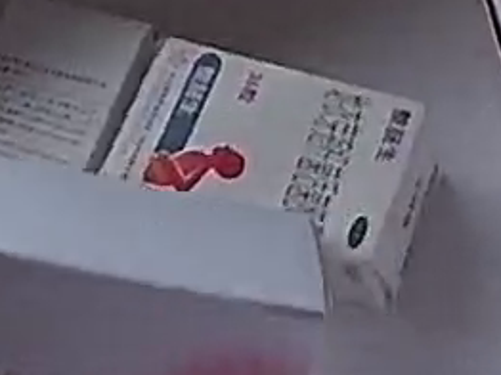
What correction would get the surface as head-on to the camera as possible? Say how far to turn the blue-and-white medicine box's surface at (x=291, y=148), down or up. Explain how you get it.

Normal (right, down, forward): [-0.19, -0.36, -0.91]
Result: turn it 24° down

